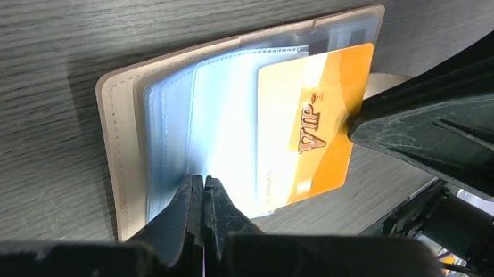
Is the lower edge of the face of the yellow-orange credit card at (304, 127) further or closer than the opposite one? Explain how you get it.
Normal (right, down, forward): (0.40, 0.53, -0.75)
Result: Further
